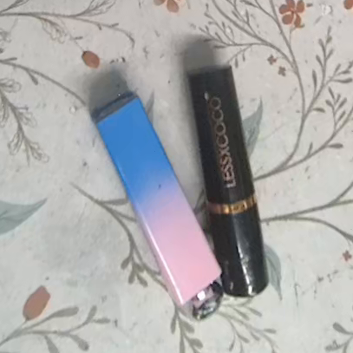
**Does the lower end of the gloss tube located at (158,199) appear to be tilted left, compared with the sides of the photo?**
No.

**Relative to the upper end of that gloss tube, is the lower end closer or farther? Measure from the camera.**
Farther.

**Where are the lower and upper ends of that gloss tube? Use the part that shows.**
(207,315) and (115,98)

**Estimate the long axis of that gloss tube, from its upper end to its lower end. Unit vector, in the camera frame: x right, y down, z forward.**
(0.42, 0.85, 0.30)

